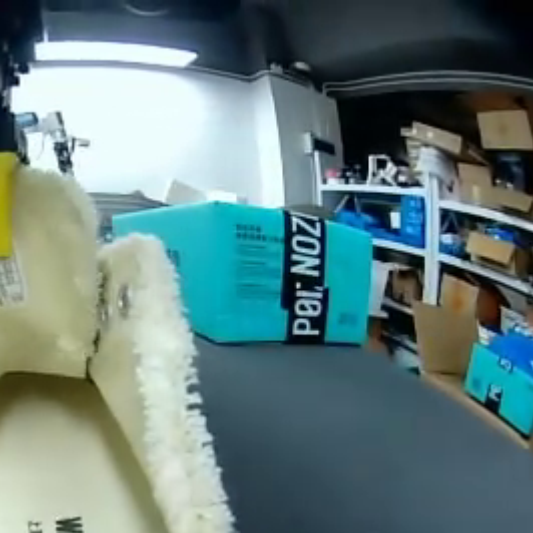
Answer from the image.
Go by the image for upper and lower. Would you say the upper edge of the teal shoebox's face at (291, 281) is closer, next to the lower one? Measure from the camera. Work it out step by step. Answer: Normal (right, down, forward): [0.57, 0.10, -0.81]
Result: yes
